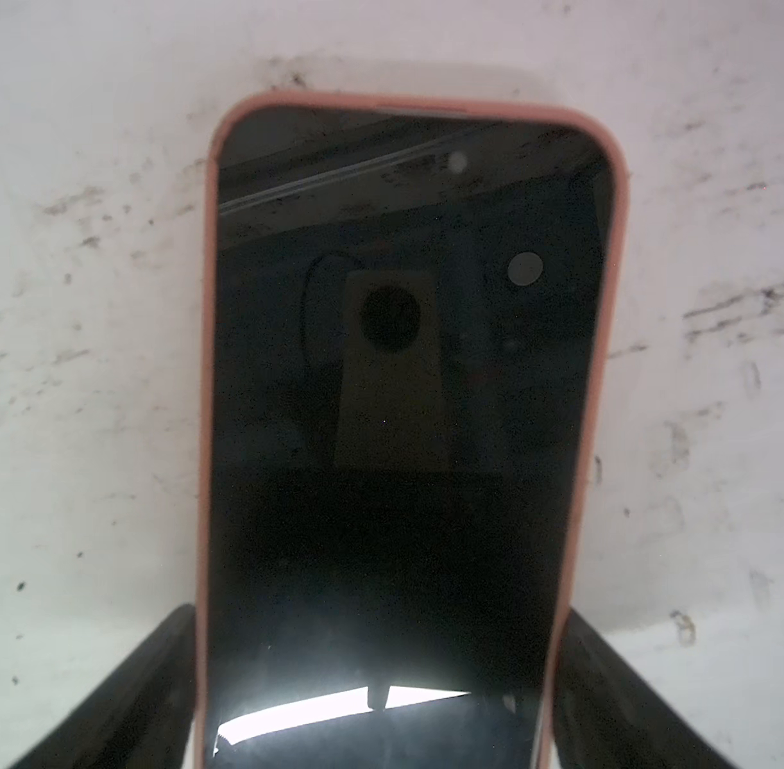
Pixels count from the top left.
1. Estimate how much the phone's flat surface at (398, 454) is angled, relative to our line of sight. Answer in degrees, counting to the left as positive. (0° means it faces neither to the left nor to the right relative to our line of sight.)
-3
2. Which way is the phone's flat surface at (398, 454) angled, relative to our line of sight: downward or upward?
downward
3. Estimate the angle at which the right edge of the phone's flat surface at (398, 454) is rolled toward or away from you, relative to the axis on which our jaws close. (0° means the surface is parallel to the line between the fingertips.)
2 degrees toward me
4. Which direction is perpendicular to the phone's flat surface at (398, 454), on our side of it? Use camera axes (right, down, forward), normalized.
[0.04, 0.12, -0.99]
